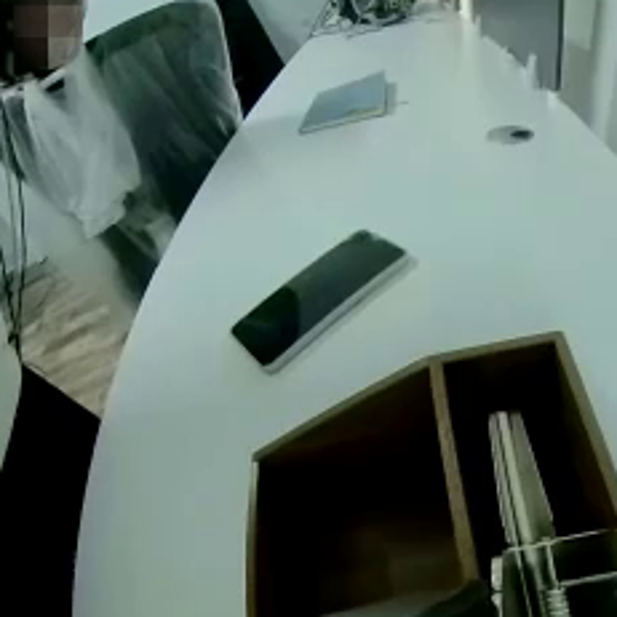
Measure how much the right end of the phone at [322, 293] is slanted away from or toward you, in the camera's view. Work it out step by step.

Ends: right [396, 240]; left [248, 353]
Axis, left to right (right, down, forward): (0.77, -0.62, 0.15)
Result: 12° away from me

